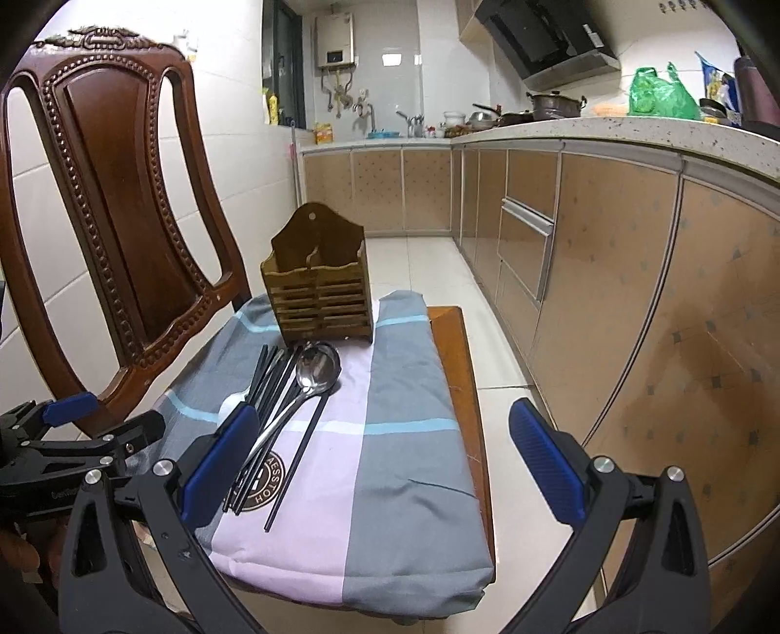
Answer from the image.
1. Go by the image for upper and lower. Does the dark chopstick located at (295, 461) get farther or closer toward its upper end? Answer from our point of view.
Farther
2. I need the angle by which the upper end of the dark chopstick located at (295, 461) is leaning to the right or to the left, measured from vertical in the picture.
24° right
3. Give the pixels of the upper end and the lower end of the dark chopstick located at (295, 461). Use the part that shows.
(328, 390) and (265, 531)
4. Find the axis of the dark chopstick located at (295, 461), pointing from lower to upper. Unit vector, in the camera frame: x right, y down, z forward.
x=0.16, y=-0.49, z=0.86
